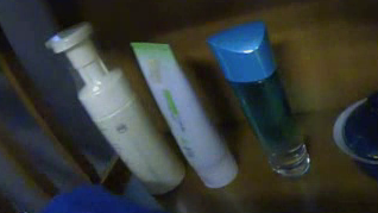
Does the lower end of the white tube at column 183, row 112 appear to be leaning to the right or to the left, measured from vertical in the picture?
right
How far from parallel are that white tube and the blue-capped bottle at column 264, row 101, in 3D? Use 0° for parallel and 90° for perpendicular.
7°
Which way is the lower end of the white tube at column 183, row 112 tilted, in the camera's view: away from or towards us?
away
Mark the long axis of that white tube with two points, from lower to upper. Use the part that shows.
column 226, row 184 and column 145, row 38
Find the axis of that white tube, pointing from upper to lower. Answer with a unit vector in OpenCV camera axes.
x=0.41, y=0.82, z=0.41
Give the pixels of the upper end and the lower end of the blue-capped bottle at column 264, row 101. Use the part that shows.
column 233, row 26 and column 298, row 176
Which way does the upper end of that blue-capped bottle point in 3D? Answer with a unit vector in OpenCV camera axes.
x=-0.42, y=-0.75, z=-0.52
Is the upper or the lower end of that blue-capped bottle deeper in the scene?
lower
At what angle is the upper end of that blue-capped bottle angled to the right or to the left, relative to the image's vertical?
23° left
